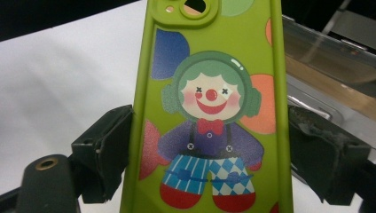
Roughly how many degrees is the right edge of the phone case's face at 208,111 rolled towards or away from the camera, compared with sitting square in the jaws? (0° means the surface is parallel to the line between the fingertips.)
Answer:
4° towards the camera.
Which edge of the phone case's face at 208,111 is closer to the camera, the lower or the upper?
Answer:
The lower edge.
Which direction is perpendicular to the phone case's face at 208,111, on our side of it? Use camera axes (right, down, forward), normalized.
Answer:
[-0.07, -0.23, -0.97]
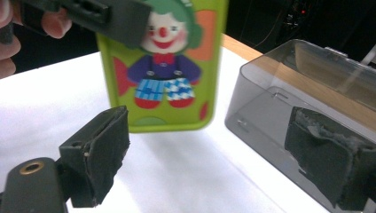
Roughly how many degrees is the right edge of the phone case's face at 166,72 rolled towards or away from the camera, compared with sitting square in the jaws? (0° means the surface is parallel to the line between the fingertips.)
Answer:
6° away from the camera.
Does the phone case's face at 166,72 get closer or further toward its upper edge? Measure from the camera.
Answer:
Closer.
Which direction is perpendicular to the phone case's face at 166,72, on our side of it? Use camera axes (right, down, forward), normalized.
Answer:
[0.11, 0.47, -0.88]
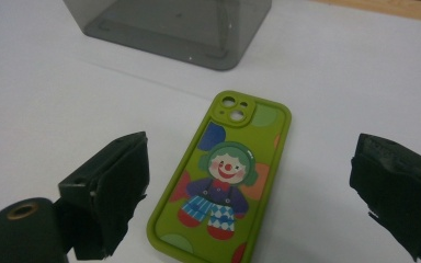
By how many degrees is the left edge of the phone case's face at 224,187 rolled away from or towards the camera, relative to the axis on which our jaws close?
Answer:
2° away from the camera.
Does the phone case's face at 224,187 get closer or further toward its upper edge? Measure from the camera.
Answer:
Further.
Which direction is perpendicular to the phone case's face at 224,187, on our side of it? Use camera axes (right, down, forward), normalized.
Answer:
[-0.07, -0.55, -0.83]
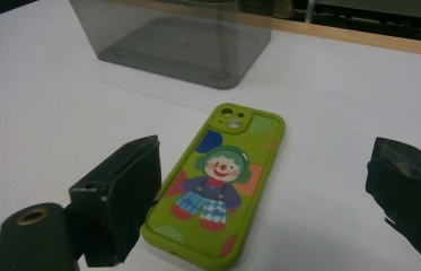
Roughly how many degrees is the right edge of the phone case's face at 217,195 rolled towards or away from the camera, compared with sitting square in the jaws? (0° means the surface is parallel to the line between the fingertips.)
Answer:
1° towards the camera.
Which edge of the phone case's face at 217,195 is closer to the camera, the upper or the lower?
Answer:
The lower edge.
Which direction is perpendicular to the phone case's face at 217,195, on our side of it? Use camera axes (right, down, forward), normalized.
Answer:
[-0.09, -0.69, -0.72]
